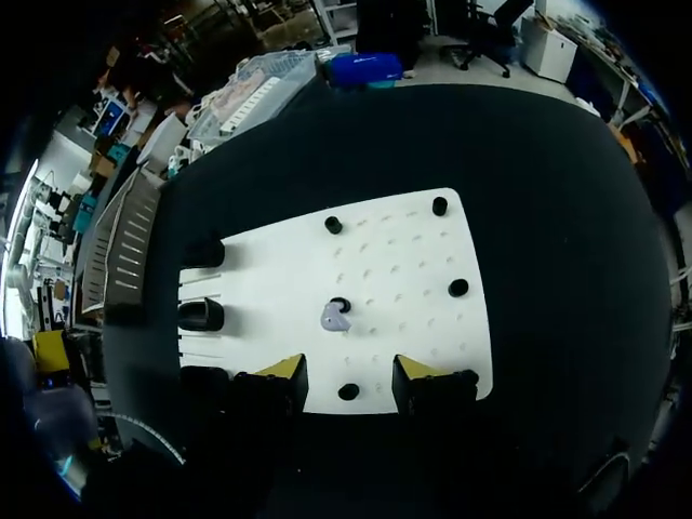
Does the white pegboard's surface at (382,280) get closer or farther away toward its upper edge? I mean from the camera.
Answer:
farther away
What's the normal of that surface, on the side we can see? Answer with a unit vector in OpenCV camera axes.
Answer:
x=-0.27, y=-0.27, z=-0.92
